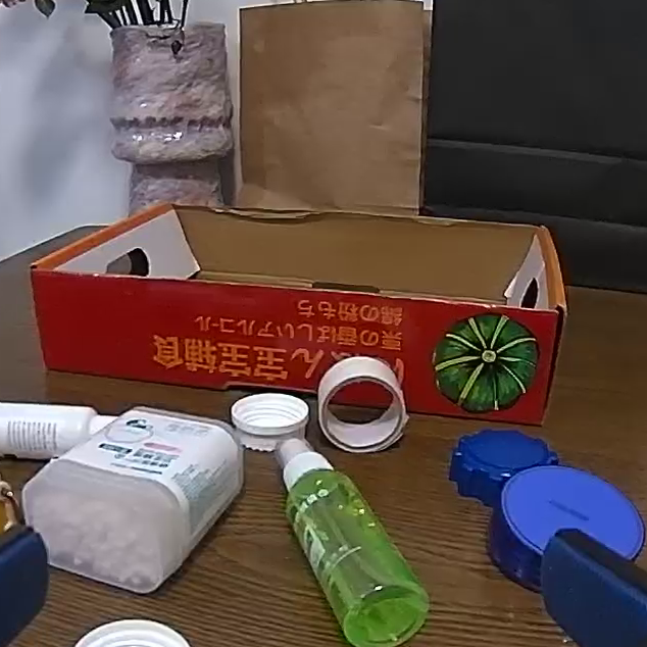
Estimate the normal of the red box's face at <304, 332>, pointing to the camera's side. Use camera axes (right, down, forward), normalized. [-0.22, 0.38, -0.90]
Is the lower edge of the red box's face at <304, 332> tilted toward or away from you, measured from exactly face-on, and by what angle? 24° away
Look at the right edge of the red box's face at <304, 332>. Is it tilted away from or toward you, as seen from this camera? Toward
